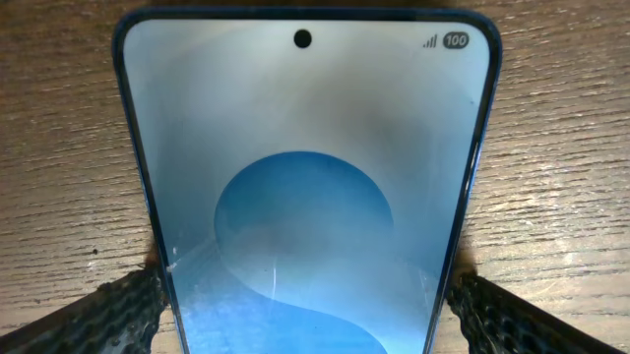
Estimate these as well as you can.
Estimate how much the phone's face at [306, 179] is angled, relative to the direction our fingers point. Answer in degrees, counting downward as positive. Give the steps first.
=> Normal (right, down, forward): x=-0.01, y=0.40, z=-0.92
Fingers: x=0.00, y=-0.44, z=0.90
Result: -3
